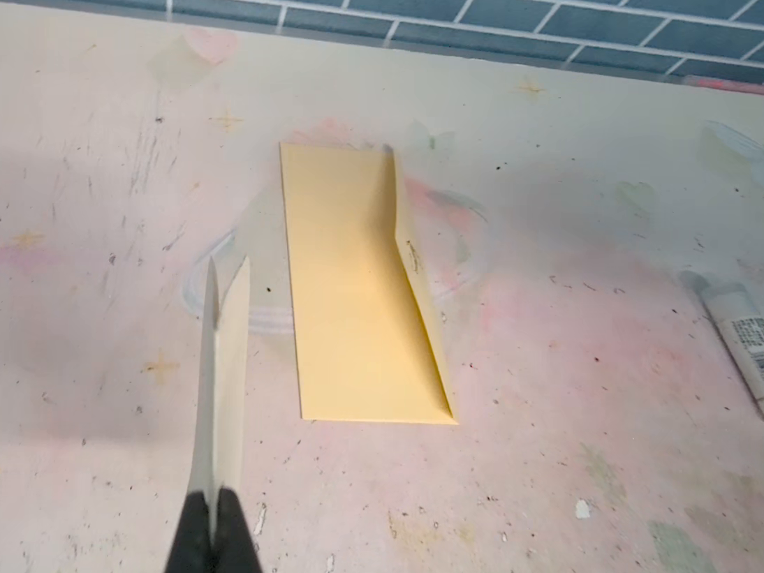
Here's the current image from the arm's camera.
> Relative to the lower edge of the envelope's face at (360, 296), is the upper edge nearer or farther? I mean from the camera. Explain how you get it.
Normal (right, down, forward): (0.40, -0.41, -0.82)
Result: Farther.
